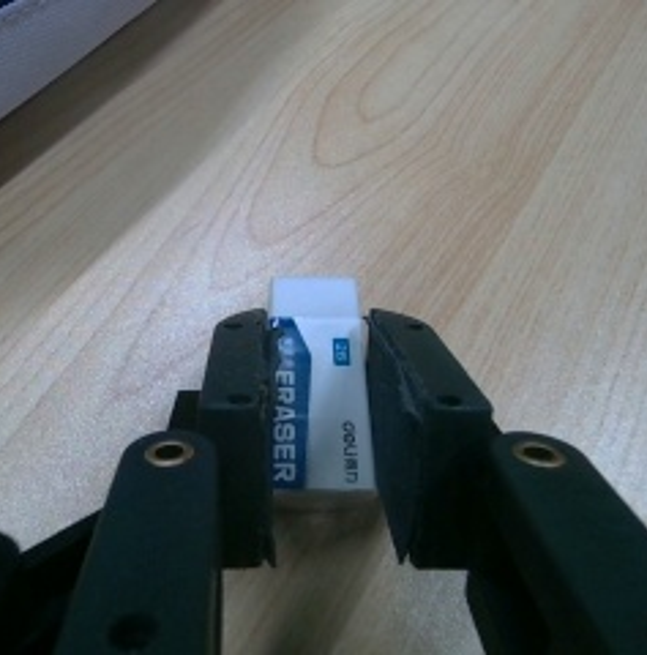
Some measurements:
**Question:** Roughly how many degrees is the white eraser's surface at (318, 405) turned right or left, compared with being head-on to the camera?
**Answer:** right by 8 deg

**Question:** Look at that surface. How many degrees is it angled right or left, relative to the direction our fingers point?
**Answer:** right by 3 deg

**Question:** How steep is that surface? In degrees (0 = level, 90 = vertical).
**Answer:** 7 deg

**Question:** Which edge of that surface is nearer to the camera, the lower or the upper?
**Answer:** lower

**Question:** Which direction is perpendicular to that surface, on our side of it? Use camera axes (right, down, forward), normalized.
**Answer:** (0.14, -0.43, -0.89)

